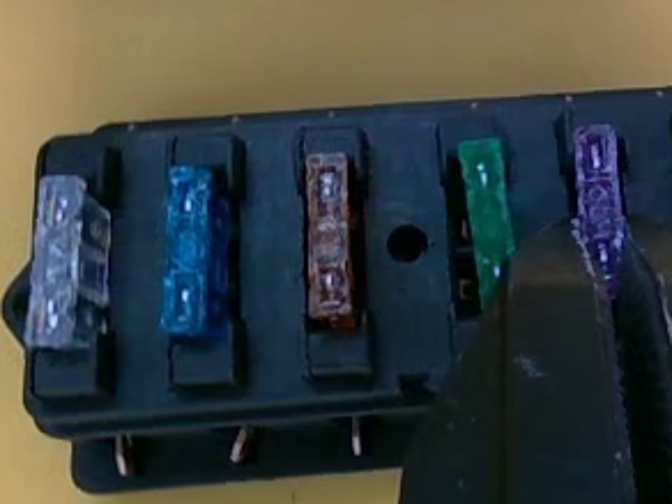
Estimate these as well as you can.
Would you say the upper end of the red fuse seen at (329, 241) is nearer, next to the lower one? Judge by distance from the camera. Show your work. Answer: Ends: upper (326, 154); lower (332, 329)
Axis, lower to upper (right, down, forward): (-0.05, -0.96, 0.28)
Result: Nope.
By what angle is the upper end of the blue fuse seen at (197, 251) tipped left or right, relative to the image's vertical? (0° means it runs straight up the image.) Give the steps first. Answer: Ends: upper (196, 167); lower (198, 336)
Result: 0 deg.
